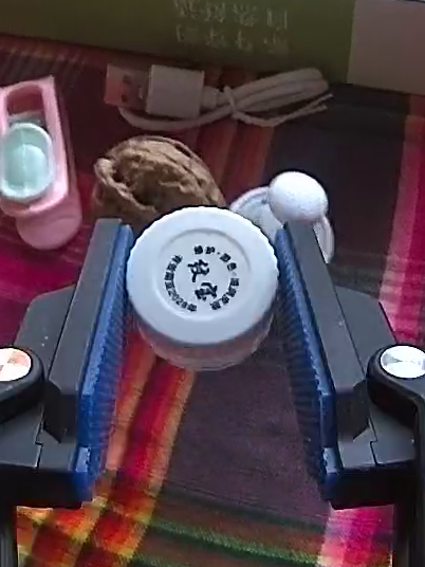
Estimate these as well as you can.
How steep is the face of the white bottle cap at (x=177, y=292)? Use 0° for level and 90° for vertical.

12 deg

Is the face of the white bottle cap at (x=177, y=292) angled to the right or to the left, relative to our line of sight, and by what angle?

5 deg to the left

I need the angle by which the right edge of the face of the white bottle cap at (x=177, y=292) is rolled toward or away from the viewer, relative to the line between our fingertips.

3 deg toward the viewer

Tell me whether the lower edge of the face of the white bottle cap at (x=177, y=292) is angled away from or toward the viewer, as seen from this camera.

toward the viewer

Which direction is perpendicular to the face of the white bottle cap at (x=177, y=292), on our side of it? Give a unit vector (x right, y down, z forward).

x=-0.03, y=-0.21, z=-0.98

